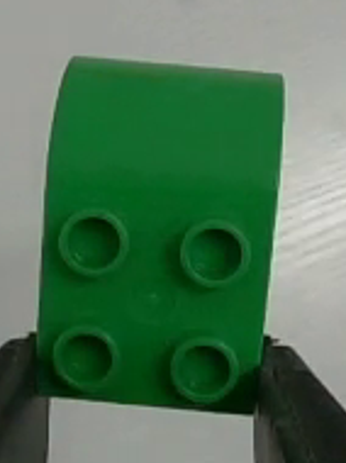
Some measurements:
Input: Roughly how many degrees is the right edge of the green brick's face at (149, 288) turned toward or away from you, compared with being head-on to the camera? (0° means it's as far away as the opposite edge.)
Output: 3° toward
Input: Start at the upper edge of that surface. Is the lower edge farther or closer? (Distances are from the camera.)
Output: farther
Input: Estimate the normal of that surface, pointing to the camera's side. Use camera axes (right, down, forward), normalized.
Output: x=-0.03, y=0.15, z=-0.99
